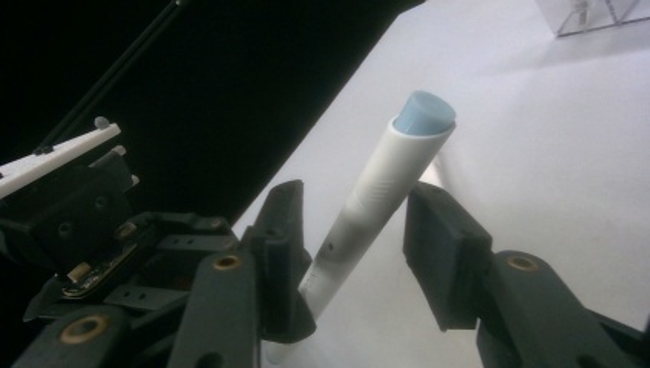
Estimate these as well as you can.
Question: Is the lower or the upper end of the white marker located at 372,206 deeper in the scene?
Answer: the lower end

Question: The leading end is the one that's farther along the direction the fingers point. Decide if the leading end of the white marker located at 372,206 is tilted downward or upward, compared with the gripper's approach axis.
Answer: downward

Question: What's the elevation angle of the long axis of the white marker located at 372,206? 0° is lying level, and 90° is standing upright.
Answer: 26°

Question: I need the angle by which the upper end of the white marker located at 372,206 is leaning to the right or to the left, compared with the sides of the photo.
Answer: 33° to the right

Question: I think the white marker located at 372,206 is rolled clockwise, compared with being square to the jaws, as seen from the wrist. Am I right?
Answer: yes

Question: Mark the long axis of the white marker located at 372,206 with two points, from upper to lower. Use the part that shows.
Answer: 442,100 and 303,310

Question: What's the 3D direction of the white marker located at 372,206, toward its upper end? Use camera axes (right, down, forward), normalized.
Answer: x=0.34, y=-0.70, z=-0.63

